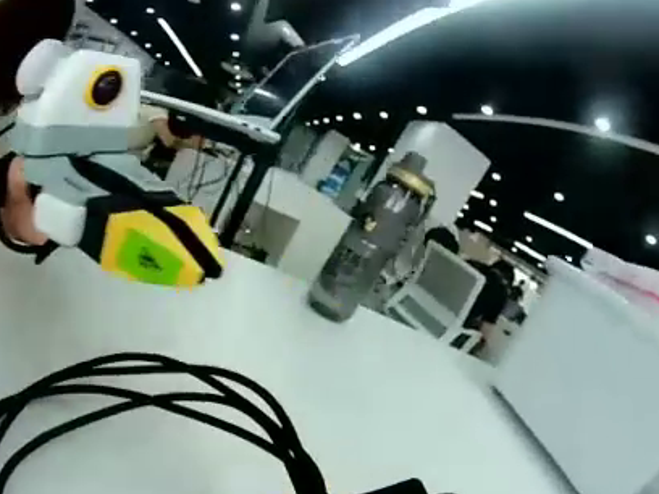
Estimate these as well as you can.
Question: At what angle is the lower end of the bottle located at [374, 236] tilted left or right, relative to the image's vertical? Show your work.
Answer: Ends: lower [321, 314]; upper [427, 160]
Result: 35 degrees left

